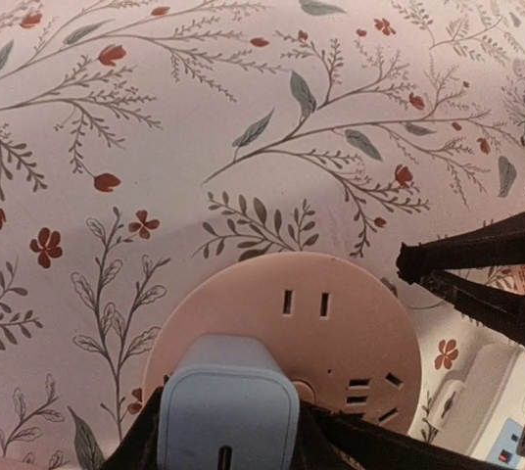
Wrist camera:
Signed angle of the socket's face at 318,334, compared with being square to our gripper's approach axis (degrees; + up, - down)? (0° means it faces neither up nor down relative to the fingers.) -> 36
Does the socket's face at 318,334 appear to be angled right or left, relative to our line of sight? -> Right
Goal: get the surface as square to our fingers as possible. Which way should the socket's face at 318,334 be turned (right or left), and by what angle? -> Turn it left by 2°
